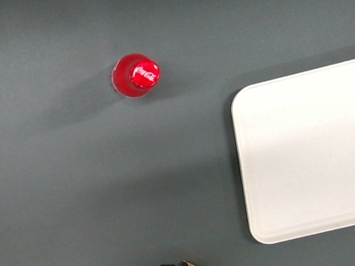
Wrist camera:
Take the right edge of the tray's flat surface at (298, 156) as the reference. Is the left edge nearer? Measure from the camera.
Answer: yes
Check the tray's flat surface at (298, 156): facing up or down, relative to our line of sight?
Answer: down
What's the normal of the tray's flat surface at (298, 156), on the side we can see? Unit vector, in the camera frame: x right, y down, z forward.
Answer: x=0.30, y=0.13, z=-0.95
